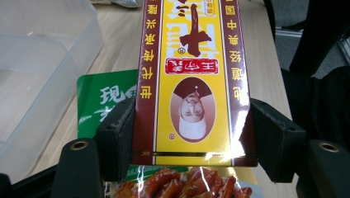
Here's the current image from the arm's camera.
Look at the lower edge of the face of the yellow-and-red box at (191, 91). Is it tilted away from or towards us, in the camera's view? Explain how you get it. Normal (right, down, forward): (0.00, -0.28, -0.96)
Result: Towards.
